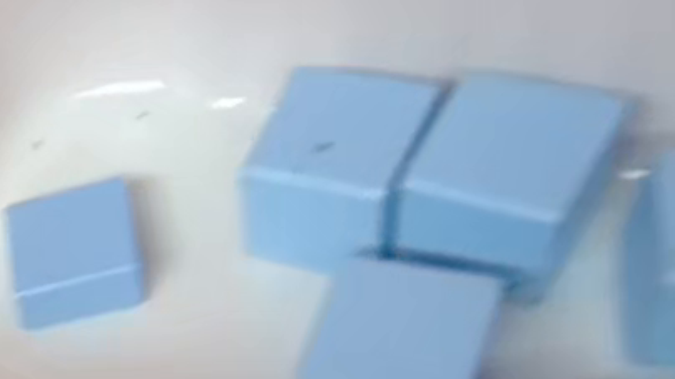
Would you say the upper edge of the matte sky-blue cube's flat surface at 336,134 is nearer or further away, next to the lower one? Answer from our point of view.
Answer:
Further away.
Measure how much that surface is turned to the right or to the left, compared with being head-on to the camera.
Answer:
2 deg left.
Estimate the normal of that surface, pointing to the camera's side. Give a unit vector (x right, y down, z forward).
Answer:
[-0.02, -0.61, -0.79]
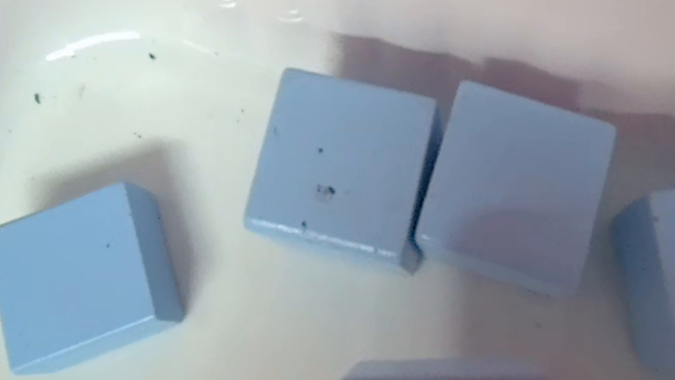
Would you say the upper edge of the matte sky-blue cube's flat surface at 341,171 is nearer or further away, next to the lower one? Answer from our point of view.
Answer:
Further away.
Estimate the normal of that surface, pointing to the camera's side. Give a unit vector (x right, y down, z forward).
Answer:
[-0.18, -0.18, -0.97]
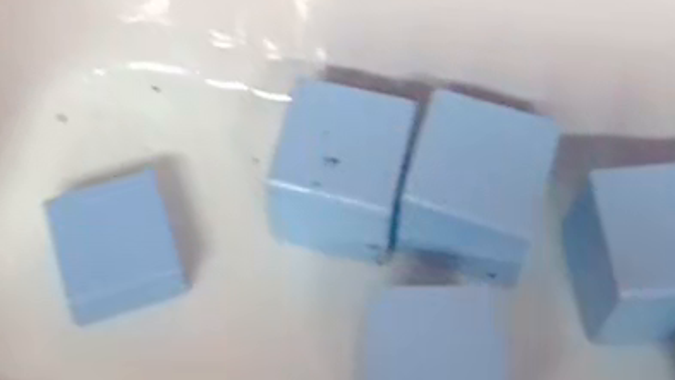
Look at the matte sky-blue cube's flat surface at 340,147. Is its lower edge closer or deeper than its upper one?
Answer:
Closer.
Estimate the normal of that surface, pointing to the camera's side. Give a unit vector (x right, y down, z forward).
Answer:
[0.01, -0.43, -0.90]
